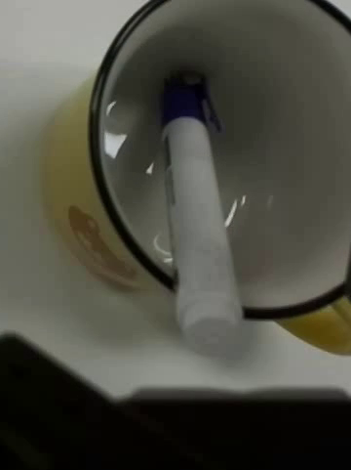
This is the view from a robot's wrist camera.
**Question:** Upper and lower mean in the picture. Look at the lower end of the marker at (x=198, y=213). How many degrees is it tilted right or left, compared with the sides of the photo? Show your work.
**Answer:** Ends: lower (x=213, y=355); upper (x=182, y=76)
Result: 6 degrees right

